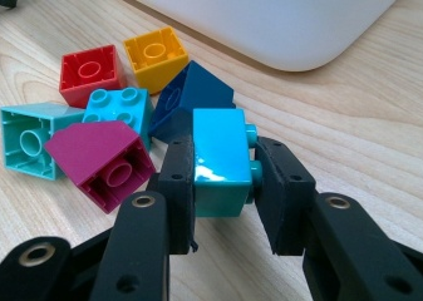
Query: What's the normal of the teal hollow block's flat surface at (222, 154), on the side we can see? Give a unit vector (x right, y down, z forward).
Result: (0.06, -0.65, -0.76)
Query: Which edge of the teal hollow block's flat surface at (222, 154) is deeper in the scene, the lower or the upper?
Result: the upper edge
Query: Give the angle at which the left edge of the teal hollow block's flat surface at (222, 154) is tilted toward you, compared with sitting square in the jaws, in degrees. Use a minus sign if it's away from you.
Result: 1
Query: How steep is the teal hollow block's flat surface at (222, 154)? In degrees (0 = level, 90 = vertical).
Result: 10 degrees
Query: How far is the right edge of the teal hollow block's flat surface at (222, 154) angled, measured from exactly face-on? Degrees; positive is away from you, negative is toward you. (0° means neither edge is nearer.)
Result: 7
